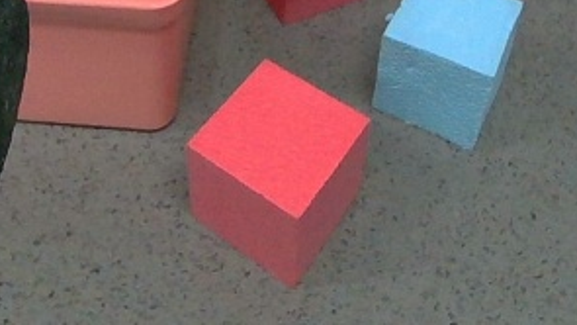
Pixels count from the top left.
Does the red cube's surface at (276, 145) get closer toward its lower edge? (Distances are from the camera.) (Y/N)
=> Y
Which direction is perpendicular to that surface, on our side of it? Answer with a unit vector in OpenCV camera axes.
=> (0.06, -0.55, -0.83)
